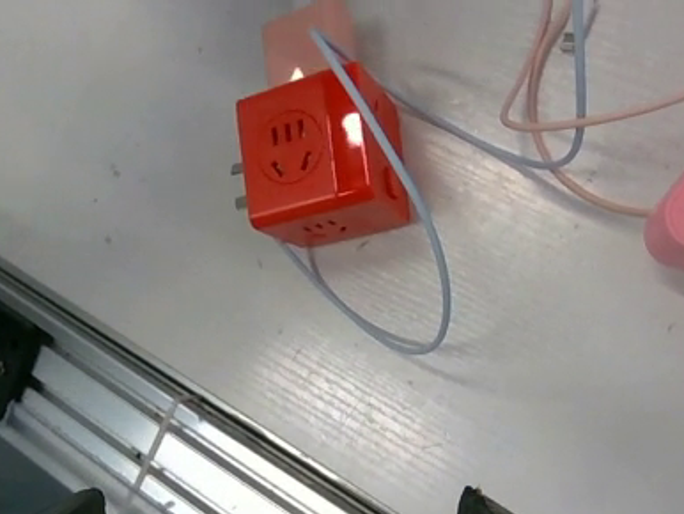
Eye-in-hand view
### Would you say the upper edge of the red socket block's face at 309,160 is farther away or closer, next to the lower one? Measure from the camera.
Farther away.

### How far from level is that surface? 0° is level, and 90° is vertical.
1 degree.

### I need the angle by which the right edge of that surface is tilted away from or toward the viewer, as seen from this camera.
24 degrees toward the viewer.

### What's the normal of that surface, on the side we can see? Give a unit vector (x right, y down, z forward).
[-0.36, -0.15, -0.92]

